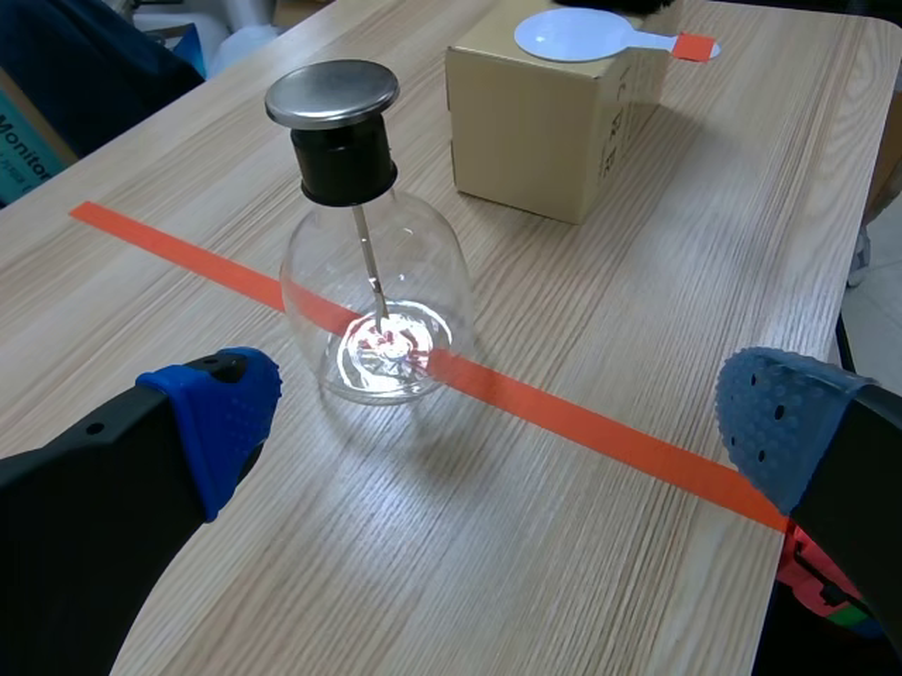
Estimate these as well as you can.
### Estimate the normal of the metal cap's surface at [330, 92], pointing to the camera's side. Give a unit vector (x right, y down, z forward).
[-0.06, -0.63, -0.77]

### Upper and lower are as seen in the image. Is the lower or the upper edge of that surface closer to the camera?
Lower.

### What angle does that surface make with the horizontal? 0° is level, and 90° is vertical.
2°.

